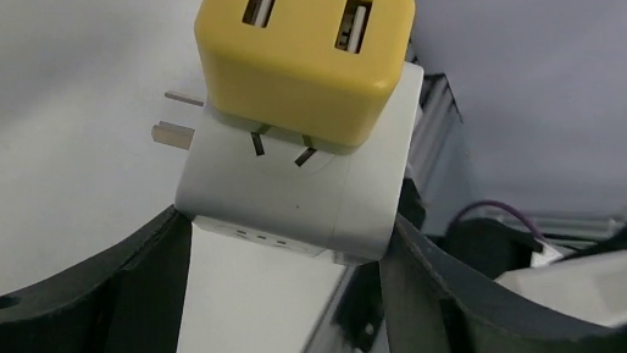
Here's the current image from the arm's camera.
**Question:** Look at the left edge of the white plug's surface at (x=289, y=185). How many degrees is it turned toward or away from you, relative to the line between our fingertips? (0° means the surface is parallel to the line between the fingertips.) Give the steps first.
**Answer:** Normal (right, down, forward): (0.06, -0.09, -0.99)
Line between the fingertips: (1.00, 0.01, 0.00)
Result: toward me by 3 degrees

